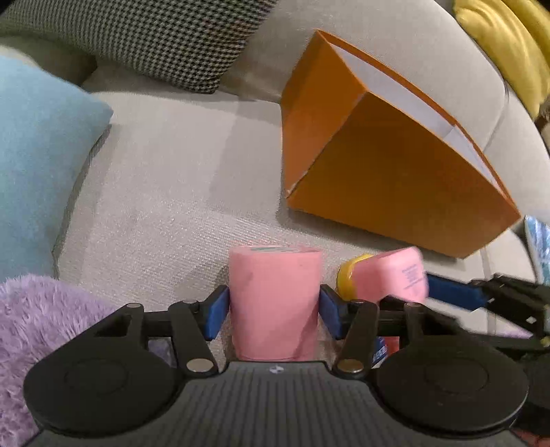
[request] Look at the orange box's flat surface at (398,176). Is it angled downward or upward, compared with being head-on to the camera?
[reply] downward
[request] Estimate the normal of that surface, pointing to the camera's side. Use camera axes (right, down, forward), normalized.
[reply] (-0.05, 0.83, -0.55)
